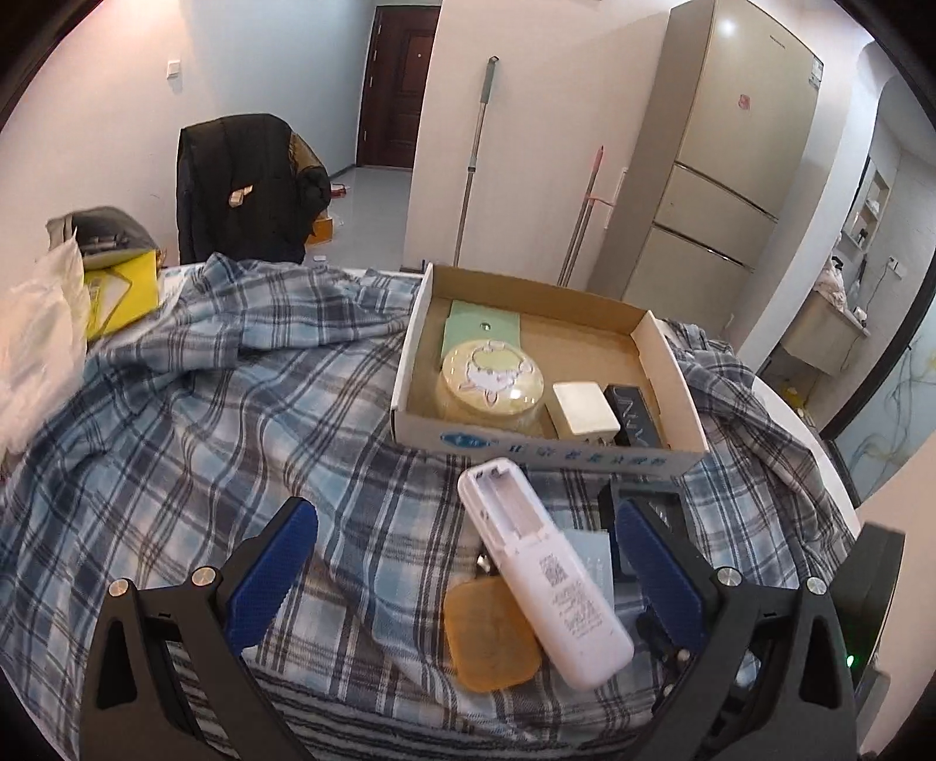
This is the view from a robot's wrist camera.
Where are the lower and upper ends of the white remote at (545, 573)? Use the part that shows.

(610, 680) and (480, 462)

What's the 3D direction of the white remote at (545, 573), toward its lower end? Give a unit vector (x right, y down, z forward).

(0.42, 0.64, -0.64)

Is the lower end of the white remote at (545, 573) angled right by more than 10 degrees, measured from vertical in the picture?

Yes

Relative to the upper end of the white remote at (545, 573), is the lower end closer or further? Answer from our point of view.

Closer

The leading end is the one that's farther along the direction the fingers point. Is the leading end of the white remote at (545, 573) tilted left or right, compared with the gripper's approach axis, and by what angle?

28 degrees left

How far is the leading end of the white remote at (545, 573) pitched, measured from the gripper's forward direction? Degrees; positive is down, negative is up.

-32

